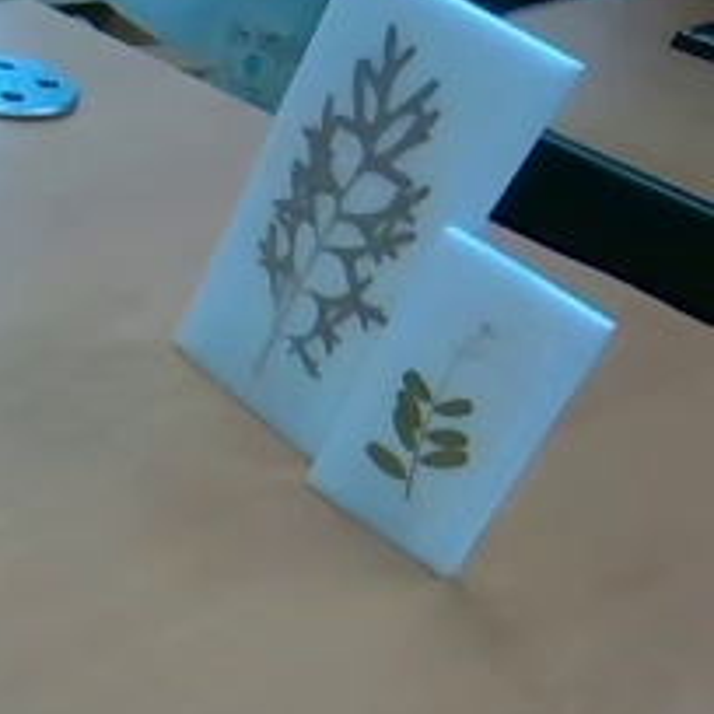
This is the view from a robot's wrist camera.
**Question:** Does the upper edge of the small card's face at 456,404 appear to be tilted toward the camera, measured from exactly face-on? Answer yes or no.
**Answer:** Yes

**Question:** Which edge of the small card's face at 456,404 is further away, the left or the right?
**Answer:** Left

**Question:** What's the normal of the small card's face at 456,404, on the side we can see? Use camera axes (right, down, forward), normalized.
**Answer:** (-0.45, 0.13, -0.88)

